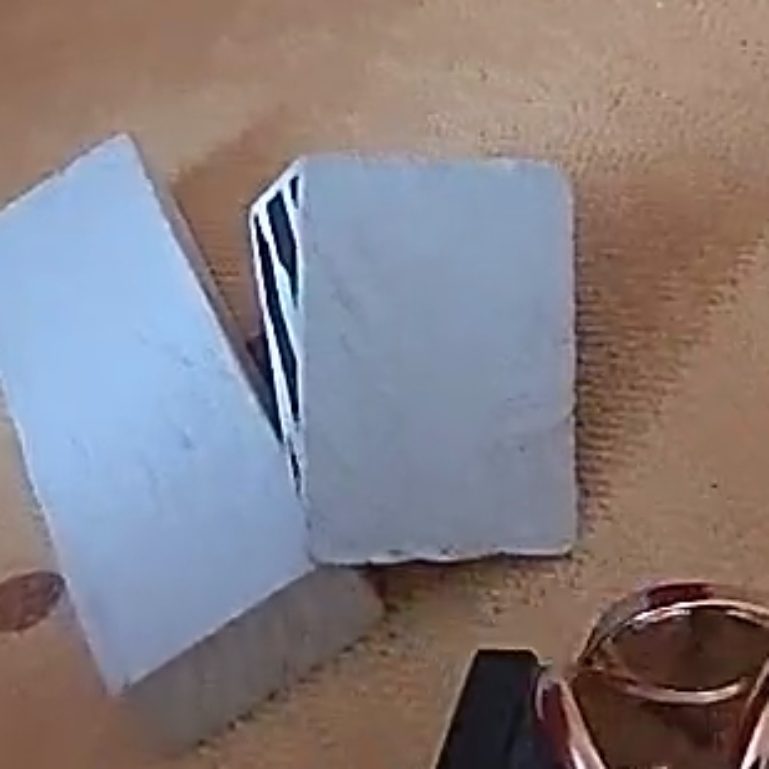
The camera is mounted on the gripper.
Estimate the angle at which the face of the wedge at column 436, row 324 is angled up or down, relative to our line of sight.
Up by 5°
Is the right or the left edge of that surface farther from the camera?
Right
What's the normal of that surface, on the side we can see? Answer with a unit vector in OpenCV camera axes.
(0.18, -0.04, -0.98)
